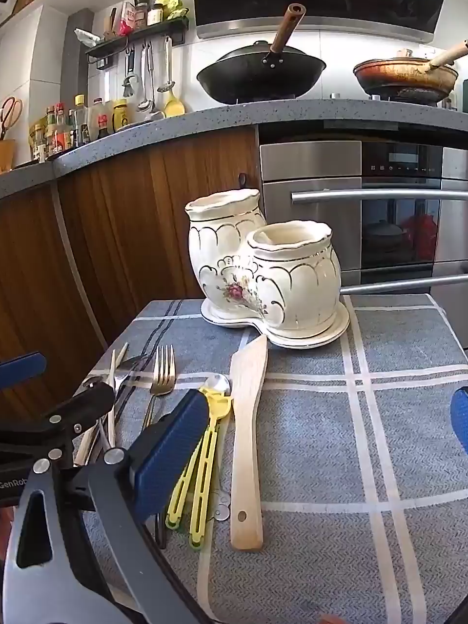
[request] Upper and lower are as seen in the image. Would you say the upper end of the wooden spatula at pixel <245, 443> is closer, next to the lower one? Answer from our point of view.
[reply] nope
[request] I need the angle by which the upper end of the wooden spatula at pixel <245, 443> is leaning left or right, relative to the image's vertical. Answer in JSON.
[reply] {"direction": "none", "degrees": 0}
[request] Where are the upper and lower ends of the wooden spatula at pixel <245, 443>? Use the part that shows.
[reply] <249, 333> and <248, 550>
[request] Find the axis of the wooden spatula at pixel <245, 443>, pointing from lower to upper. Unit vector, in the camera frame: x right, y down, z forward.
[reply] (0.09, -0.53, 0.84)
